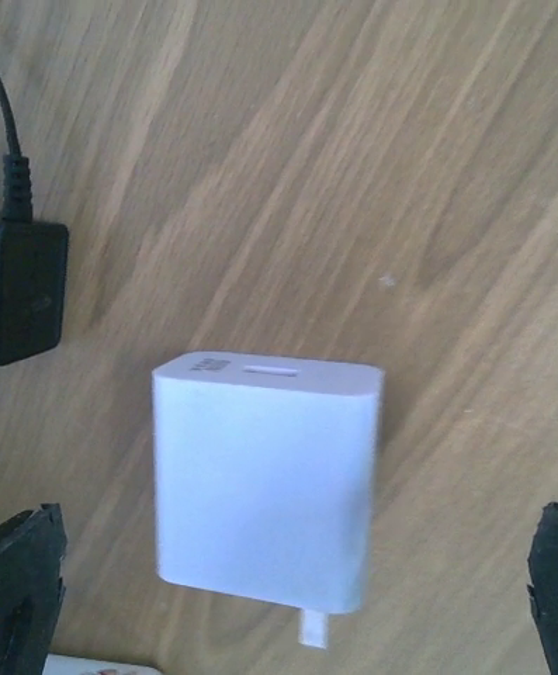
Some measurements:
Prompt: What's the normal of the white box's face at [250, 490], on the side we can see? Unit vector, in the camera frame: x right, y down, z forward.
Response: (-0.24, 0.17, -0.96)

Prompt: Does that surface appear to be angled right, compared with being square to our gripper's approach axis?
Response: No

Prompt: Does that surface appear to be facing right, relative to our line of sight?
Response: No

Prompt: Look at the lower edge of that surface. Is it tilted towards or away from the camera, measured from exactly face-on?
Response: Away from the camera

